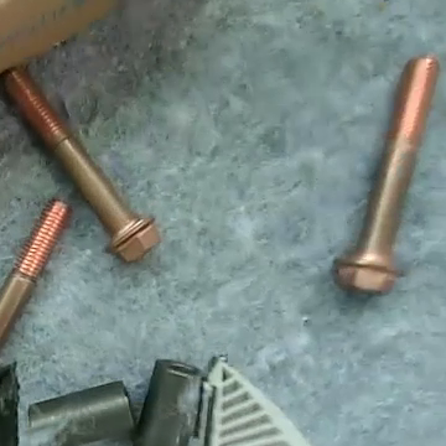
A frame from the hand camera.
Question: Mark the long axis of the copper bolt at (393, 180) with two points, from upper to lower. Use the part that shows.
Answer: (423, 55) and (363, 292)

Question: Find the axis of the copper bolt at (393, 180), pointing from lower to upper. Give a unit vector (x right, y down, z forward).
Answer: x=0.22, y=-0.96, z=0.17

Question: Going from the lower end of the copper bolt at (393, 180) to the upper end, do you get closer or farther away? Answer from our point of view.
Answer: farther away

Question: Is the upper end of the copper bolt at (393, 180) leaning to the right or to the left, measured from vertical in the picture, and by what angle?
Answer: right by 14 degrees

